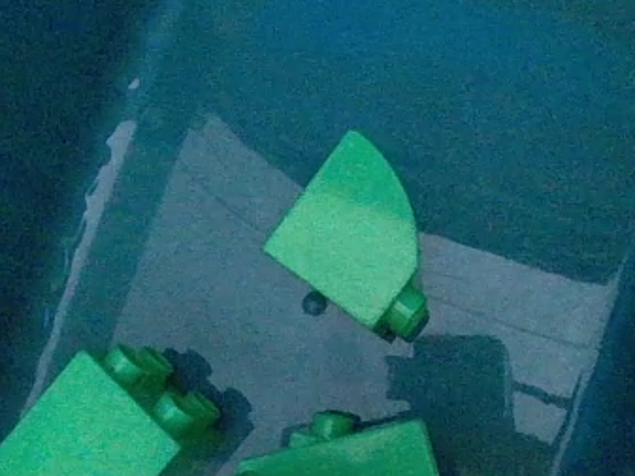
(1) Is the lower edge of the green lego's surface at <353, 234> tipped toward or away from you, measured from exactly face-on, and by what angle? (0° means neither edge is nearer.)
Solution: 10 degrees toward.
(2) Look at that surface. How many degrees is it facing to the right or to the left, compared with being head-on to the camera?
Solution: 7 degrees left.
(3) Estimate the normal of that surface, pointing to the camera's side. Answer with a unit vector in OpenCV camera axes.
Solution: x=-0.16, y=-0.17, z=-0.97
